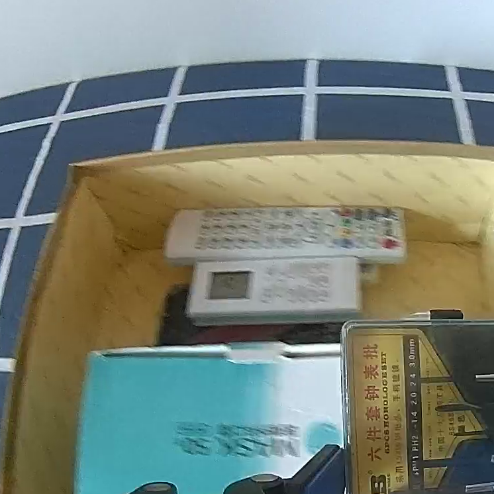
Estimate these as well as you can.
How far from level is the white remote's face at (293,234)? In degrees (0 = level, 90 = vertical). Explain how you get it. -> Normal (right, down, forward): [-0.14, -0.63, -0.77]
Up: [-0.19, -0.53, -0.83]
Result: 7 degrees.
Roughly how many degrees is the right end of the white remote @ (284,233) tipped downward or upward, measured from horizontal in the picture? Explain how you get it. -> Ends: right (405,231); left (164,240)
Result: 2 degrees up.
